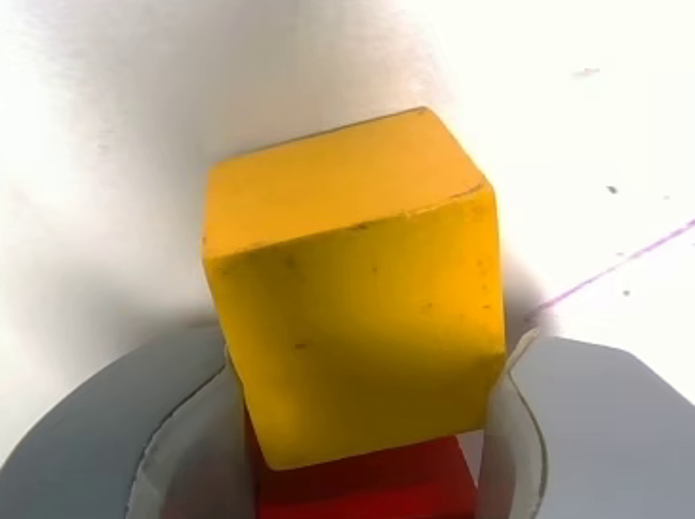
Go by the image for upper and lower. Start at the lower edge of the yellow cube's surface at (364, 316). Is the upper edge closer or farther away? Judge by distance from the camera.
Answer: closer
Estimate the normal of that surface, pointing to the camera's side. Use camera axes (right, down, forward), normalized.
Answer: x=0.12, y=0.36, z=-0.93
